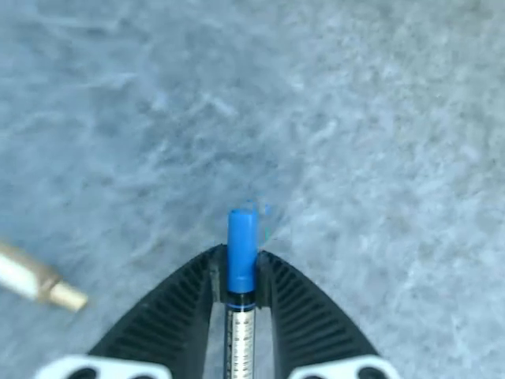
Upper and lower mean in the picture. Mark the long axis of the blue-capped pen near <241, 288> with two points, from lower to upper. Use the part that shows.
<238, 378> and <244, 209>

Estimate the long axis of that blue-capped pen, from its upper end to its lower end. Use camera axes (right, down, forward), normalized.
(-0.03, 1.00, -0.04)

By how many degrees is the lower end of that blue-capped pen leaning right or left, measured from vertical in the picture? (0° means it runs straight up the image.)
Left by 2 deg

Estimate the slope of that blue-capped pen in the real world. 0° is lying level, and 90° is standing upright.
13 deg

